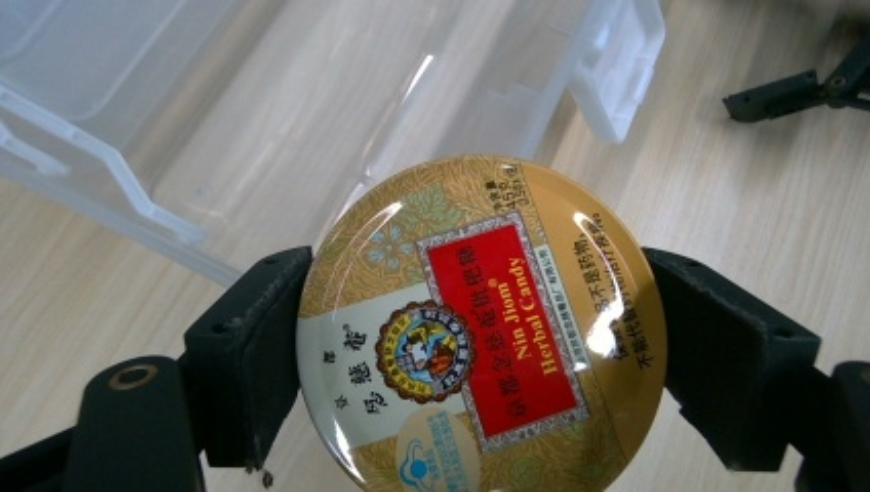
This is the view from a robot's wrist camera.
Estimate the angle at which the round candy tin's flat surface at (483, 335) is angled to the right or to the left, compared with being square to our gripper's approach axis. right by 2°
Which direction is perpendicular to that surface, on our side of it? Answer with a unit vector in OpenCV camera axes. [0.03, -0.12, -0.99]
